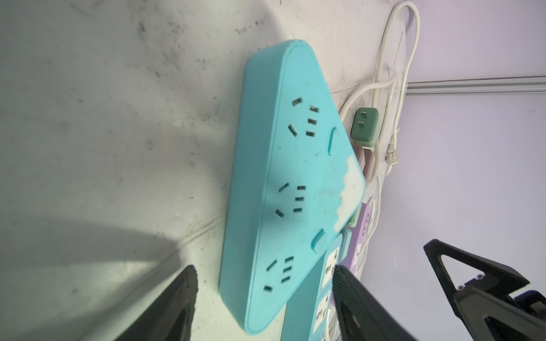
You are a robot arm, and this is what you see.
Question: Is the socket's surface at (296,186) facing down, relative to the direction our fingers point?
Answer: no

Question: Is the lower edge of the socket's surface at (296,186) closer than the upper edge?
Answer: no

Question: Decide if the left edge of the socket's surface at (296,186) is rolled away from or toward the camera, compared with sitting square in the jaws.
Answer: toward

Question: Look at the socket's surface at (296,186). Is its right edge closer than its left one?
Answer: no

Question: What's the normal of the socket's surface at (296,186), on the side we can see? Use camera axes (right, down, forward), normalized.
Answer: (0.64, 0.21, -0.74)

